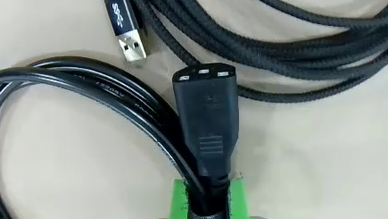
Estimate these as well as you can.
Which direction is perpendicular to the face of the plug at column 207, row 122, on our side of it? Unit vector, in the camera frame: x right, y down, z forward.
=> x=-0.05, y=0.43, z=-0.90
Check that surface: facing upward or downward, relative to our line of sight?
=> Down
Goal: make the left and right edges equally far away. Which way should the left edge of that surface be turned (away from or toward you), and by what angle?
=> Turn it 1 degree toward me
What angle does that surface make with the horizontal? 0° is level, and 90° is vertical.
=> 5 degrees
